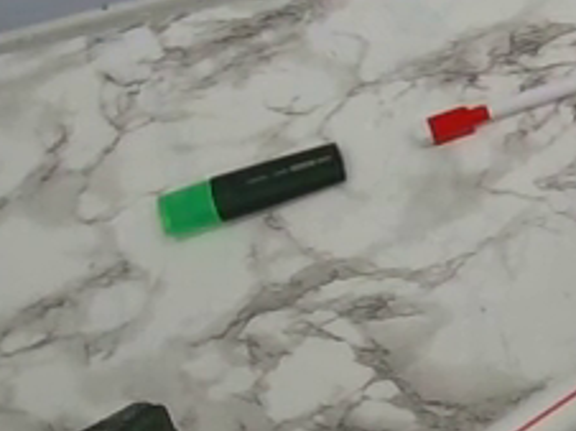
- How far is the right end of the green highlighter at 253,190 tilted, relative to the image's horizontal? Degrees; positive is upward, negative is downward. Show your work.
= Ends: right 343,160; left 159,220
Result: 18
